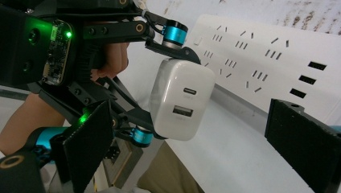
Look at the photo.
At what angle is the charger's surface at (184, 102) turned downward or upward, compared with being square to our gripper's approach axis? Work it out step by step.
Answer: Normal (right, down, forward): x=0.09, y=0.24, z=-0.97
Fingers: x=-0.01, y=-0.31, z=0.95
Result: upward by 4 deg
